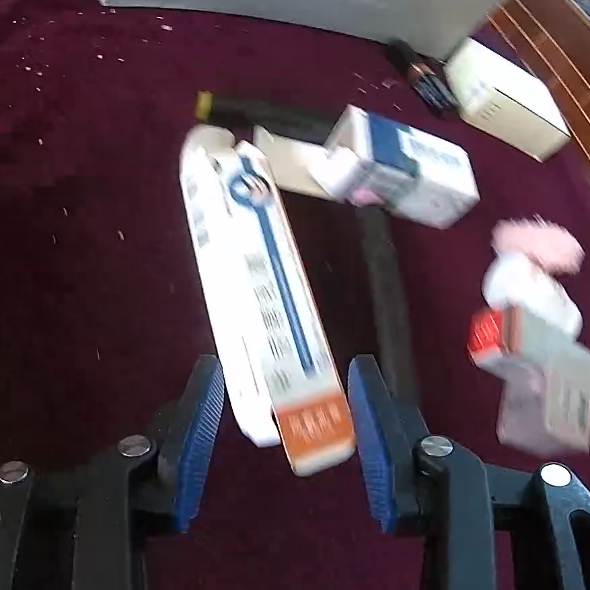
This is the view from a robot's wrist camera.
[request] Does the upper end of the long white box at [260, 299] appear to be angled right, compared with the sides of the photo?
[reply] Nope.
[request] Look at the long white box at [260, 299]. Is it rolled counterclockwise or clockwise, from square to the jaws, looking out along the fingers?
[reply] Counterclockwise.
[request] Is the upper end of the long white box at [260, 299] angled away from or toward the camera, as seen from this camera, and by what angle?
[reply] 15 degrees away.
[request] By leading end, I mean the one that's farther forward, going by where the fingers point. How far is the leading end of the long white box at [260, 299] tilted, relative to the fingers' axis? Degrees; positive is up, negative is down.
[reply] 58
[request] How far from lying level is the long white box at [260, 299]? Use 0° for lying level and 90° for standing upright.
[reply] 2 degrees.
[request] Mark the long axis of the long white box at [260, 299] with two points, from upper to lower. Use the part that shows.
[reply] [210, 122] and [314, 474]
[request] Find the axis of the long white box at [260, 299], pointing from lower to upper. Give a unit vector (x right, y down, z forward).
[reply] (-0.30, -0.93, 0.20)
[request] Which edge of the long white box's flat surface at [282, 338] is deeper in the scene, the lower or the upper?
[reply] Upper.
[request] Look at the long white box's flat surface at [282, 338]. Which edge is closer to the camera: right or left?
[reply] Left.
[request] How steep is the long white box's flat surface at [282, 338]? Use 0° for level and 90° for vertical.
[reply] 3 degrees.
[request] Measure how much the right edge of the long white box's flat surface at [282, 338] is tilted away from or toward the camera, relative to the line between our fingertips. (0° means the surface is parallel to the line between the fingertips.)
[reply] 18 degrees away.
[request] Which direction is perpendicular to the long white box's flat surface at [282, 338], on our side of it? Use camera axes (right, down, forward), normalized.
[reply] (0.36, -0.29, -0.89)
